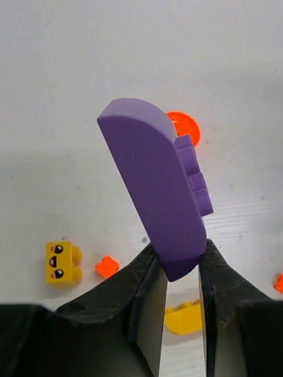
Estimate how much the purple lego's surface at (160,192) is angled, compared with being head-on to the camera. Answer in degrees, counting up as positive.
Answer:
-21
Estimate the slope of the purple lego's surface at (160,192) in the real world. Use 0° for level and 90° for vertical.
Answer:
46°
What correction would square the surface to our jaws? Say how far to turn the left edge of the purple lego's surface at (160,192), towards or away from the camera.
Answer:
0°
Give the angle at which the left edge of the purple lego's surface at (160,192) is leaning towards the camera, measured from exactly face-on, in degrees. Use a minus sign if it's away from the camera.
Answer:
-5
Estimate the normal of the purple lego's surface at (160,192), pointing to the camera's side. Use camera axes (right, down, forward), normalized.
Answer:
x=-0.14, y=0.35, z=-0.92
